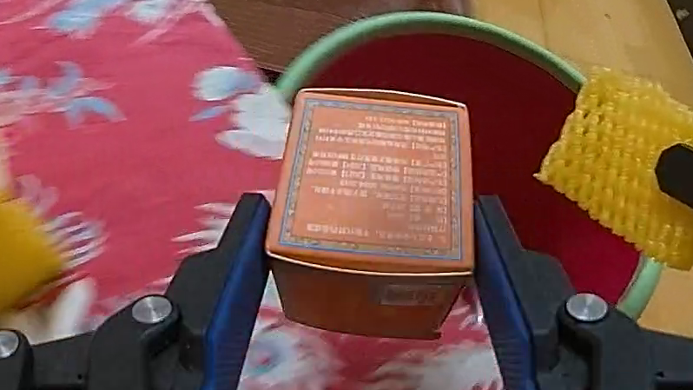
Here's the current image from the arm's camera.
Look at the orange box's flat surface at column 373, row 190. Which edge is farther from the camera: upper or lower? Upper.
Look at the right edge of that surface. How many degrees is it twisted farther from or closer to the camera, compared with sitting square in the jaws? Farther by 5°.
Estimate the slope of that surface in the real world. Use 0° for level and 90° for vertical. 4°.
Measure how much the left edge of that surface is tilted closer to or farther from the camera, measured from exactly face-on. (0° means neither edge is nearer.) Closer by 7°.
